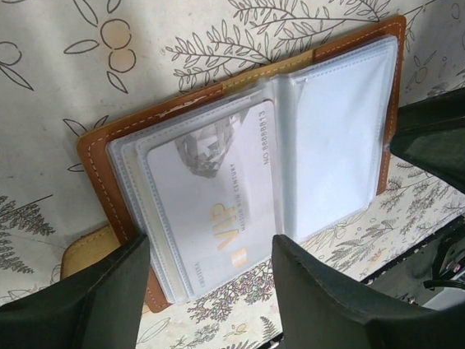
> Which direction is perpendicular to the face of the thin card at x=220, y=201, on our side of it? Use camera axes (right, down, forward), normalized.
x=0.52, y=0.41, z=-0.75
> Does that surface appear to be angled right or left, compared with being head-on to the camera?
right
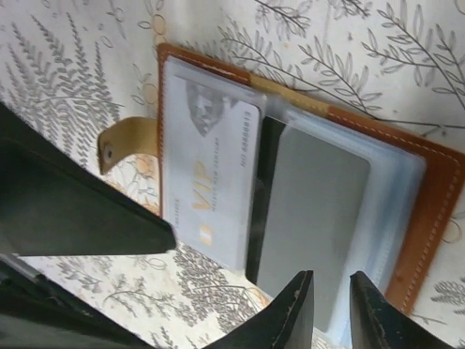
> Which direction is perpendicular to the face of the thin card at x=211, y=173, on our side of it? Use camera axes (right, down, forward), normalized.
x=-0.69, y=0.25, z=-0.67
